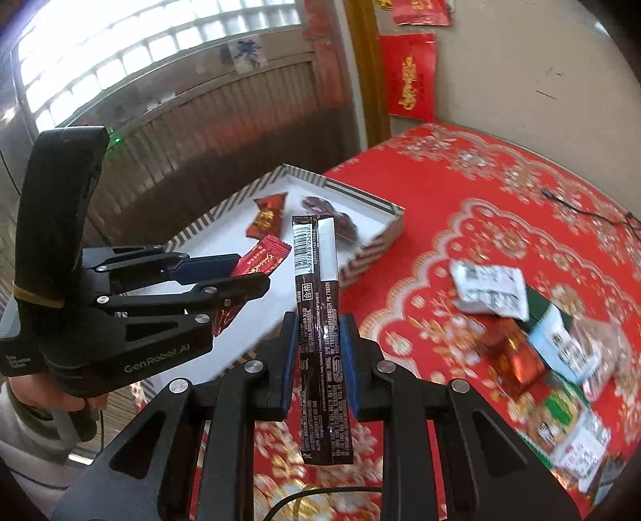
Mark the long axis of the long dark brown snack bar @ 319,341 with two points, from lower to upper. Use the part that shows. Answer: 326,465 and 313,215
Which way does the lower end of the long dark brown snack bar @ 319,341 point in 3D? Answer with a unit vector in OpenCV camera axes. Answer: [0.06, 0.87, -0.49]
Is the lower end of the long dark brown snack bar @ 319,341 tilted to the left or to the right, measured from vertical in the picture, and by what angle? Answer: 3° right
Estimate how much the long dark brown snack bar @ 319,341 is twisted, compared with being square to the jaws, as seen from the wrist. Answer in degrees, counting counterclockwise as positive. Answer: 4
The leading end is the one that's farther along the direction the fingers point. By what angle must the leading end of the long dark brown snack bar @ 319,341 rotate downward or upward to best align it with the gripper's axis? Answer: Turn it 46° down
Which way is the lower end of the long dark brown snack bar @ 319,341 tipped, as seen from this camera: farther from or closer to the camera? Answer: Closer
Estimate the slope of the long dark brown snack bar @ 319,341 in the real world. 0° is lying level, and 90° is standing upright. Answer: 13°
